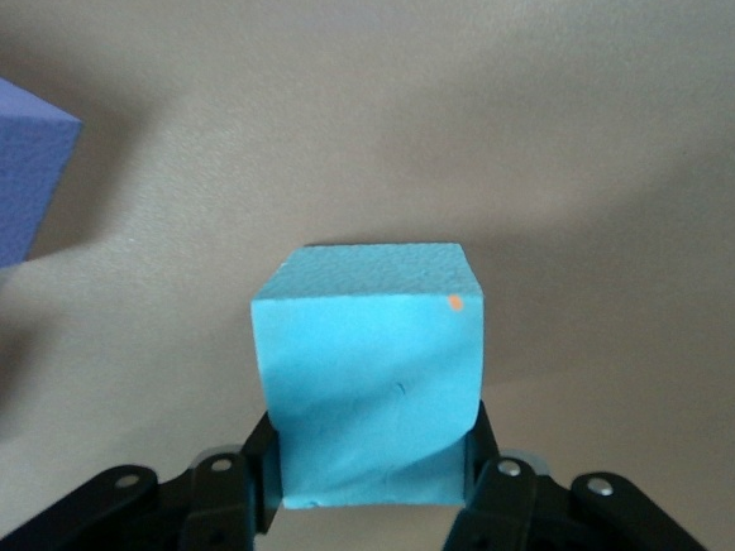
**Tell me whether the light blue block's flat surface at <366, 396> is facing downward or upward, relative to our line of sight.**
down

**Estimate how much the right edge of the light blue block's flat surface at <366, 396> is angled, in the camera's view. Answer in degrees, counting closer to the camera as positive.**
4

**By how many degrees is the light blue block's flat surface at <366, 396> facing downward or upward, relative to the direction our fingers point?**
10 deg down

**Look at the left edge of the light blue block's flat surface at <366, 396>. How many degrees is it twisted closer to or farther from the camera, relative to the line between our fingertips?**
1 deg closer

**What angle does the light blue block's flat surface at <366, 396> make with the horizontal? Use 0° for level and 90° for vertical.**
2 deg

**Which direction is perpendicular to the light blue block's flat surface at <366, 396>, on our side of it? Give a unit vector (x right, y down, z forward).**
[-0.07, 0.30, -0.95]

